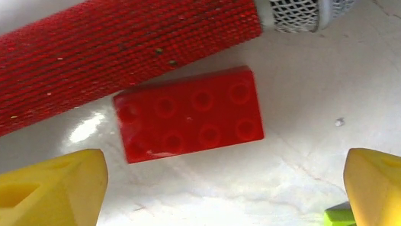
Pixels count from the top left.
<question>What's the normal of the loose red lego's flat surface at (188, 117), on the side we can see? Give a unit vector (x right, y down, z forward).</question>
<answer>[-0.04, 0.20, -0.98]</answer>
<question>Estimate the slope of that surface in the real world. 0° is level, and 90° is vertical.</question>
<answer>5 degrees</answer>
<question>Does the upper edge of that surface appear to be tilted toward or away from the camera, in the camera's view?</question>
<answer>toward</answer>
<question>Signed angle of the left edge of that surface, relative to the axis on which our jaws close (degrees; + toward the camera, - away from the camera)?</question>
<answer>2</answer>
